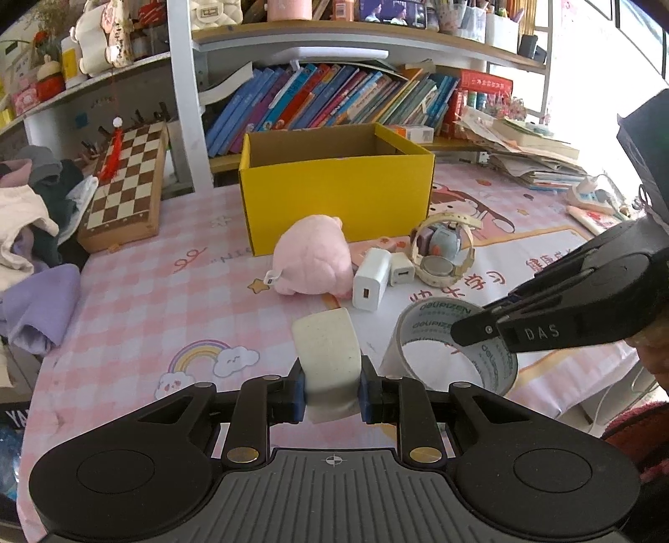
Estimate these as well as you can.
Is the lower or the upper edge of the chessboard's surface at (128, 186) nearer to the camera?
Lower

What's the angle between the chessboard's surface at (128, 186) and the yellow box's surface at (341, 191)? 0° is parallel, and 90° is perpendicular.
65 deg

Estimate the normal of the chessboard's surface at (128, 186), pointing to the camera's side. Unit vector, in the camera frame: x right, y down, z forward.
x=0.12, y=-0.46, z=-0.88

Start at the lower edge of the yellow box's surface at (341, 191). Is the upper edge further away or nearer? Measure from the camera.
Nearer

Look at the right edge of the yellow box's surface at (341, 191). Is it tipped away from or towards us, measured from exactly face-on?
Away

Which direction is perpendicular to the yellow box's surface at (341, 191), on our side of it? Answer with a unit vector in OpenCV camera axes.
x=0.22, y=0.61, z=-0.76

